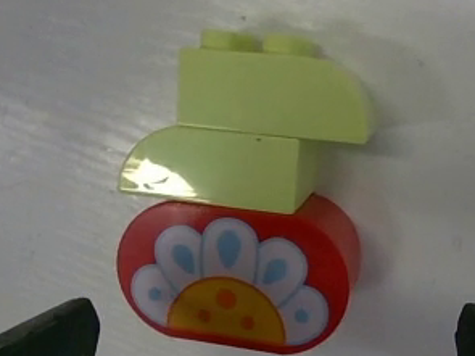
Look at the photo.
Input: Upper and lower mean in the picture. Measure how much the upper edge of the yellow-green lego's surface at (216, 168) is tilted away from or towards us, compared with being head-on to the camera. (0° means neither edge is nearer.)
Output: 4 degrees towards us
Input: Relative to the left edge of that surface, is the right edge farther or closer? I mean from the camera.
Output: Closer
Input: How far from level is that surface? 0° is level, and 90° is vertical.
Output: 5 degrees
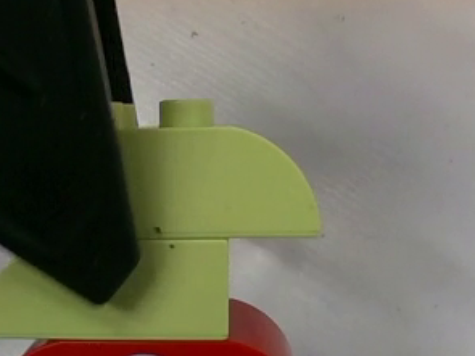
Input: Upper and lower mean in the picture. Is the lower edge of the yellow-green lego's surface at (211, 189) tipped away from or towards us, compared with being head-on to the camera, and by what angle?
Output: 6 degrees away from us
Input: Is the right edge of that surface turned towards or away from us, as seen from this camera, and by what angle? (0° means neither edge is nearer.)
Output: 2 degrees away from us
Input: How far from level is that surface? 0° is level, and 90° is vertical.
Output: 28 degrees
